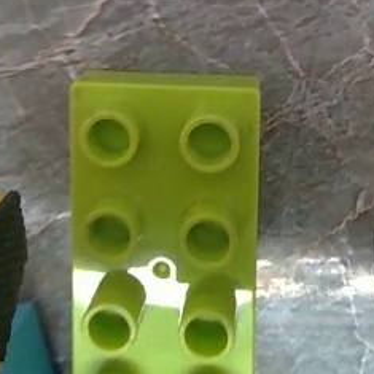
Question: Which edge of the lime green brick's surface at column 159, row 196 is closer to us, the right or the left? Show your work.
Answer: Normal (right, down, forward): x=-0.09, y=0.37, z=-0.92
Result: the right edge

